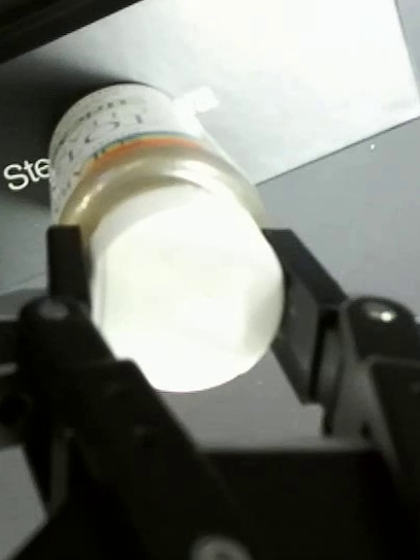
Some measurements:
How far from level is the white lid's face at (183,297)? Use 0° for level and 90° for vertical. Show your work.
Normal (right, down, forward): x=0.22, y=0.24, z=-0.94
Up: x=0.25, y=0.48, z=-0.84
Result: 15 degrees

